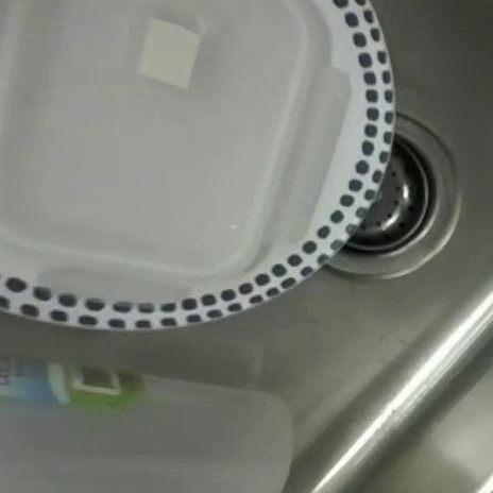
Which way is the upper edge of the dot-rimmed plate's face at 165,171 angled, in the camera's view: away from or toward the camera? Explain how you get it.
Normal (right, down, forward): x=0.20, y=0.36, z=-0.91
Result: toward
